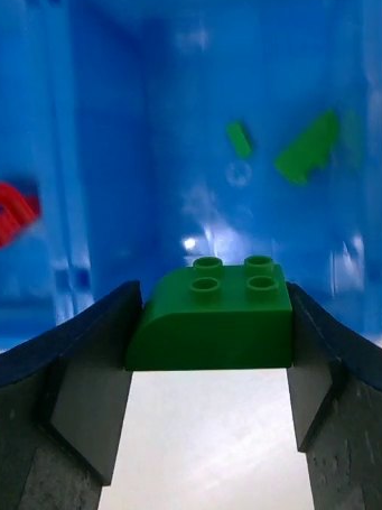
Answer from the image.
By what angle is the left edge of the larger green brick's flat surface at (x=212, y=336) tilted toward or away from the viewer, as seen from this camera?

away by 4°

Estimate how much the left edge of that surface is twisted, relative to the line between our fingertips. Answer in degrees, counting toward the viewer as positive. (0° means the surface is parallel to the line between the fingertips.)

-1

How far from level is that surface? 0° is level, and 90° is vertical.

7°

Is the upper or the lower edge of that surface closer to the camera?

upper

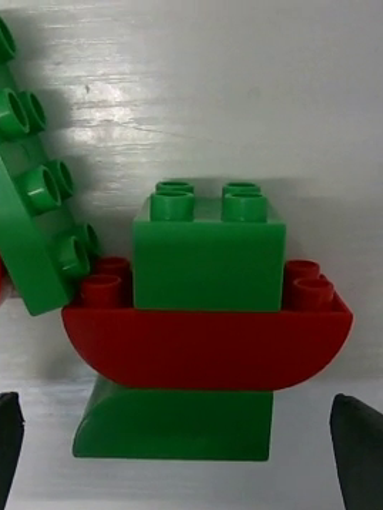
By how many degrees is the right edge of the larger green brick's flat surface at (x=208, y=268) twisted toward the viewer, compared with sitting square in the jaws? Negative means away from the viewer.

0

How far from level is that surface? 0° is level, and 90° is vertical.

1°

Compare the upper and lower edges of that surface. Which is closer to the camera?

upper

